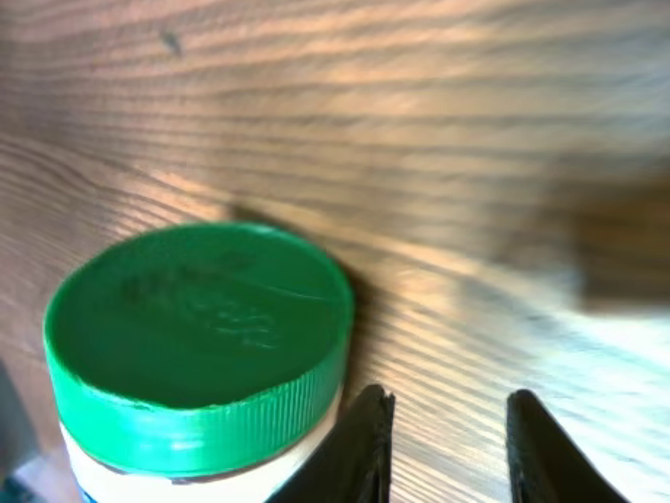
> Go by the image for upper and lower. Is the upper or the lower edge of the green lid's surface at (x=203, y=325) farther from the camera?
Upper
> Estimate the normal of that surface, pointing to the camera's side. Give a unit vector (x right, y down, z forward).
[0.12, -0.74, -0.66]
